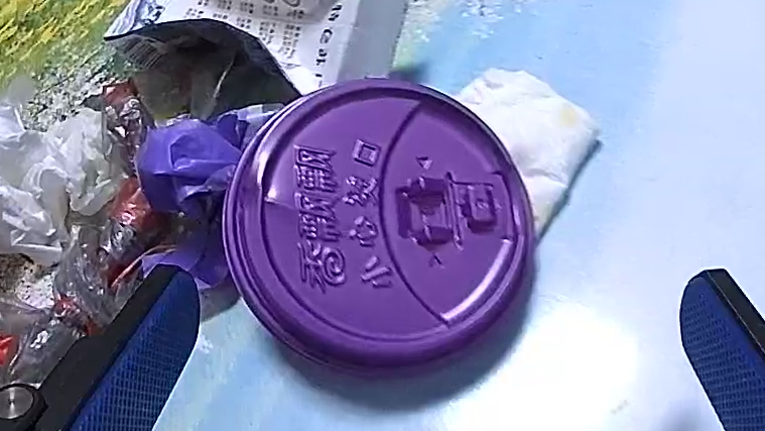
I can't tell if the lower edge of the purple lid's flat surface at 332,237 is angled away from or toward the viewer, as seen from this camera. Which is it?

toward

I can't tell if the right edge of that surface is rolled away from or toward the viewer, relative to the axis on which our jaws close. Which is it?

away

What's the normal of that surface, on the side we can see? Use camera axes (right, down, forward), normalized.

x=0.16, y=-0.24, z=-0.96

